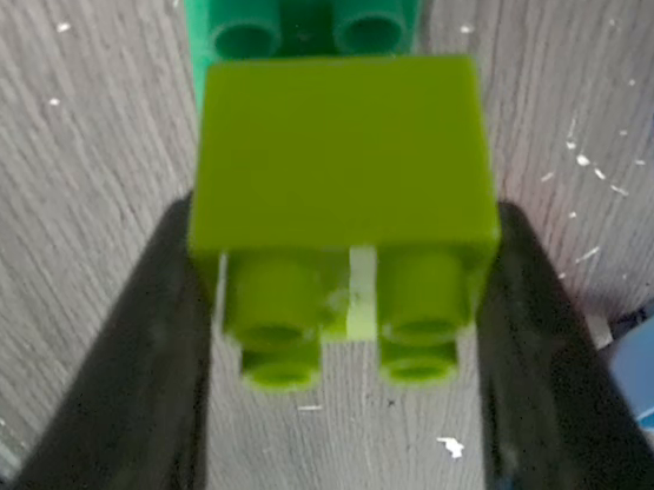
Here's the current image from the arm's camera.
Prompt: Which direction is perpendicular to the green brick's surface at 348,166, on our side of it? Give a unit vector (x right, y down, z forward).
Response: [0.00, -0.27, -0.96]

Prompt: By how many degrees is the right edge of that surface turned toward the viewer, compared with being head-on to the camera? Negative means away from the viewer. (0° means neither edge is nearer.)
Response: -2

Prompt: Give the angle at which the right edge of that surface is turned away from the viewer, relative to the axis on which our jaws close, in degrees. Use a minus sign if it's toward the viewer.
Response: 2

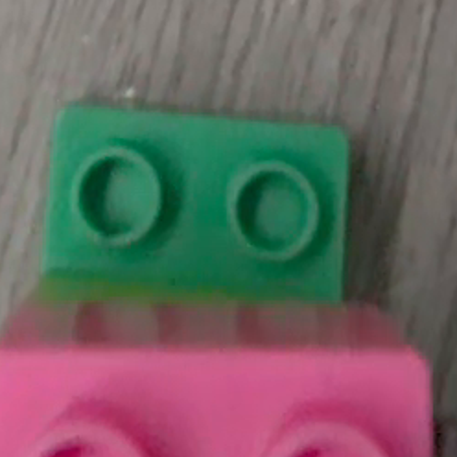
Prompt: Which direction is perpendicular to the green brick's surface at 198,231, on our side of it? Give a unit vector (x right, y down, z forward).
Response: [-0.07, 0.11, -0.99]

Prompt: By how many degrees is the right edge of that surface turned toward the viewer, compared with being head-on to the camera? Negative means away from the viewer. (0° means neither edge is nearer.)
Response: 5

